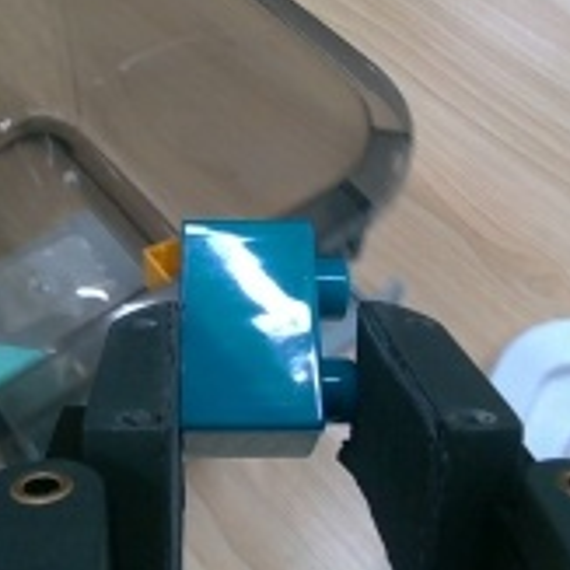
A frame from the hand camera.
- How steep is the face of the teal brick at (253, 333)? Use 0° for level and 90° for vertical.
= 5 degrees
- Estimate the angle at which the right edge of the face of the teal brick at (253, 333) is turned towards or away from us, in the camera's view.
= Away by 1 degree
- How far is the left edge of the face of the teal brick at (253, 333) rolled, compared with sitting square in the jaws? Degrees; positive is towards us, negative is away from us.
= -3
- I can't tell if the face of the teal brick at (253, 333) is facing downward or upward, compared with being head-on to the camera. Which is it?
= Up
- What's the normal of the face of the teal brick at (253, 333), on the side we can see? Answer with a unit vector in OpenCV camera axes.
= x=0.04, y=-0.51, z=-0.86
